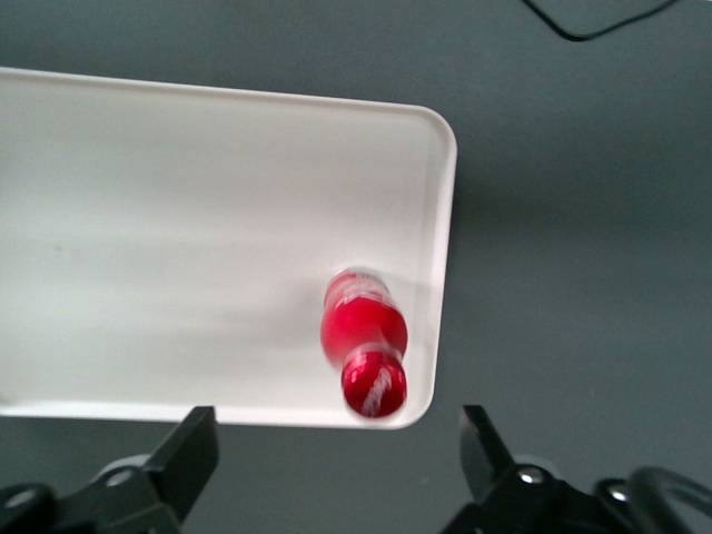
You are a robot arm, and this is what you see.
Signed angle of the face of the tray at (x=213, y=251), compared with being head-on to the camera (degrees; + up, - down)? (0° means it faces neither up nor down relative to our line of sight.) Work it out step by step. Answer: Normal (right, down, forward): [0.08, 0.13, -0.99]
Result: -6
